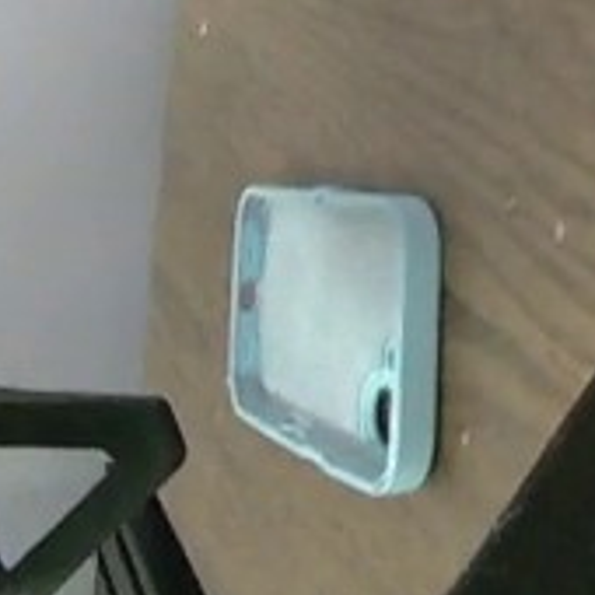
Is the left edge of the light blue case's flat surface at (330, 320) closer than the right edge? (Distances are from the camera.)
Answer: Nope
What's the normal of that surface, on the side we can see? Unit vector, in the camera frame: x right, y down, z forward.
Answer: [-0.96, 0.04, -0.29]
